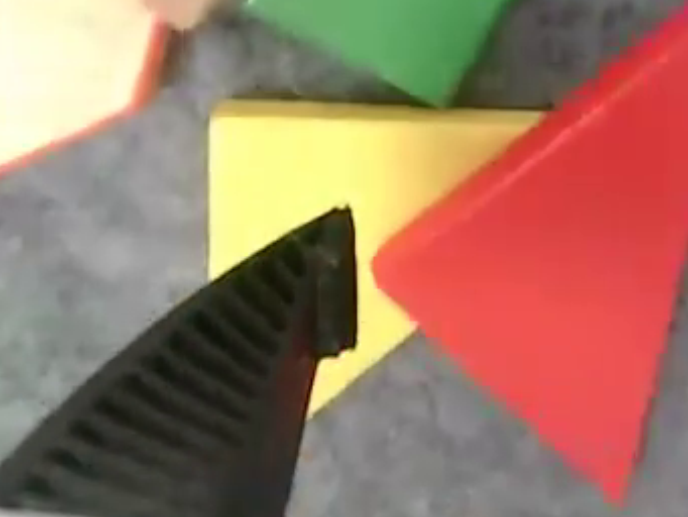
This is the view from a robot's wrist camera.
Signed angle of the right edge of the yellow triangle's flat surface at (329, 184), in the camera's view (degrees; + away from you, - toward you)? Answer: -7
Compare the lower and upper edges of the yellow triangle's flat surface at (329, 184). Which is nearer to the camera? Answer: upper
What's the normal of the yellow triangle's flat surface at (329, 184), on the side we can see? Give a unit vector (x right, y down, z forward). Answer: (-0.09, 0.52, -0.85)
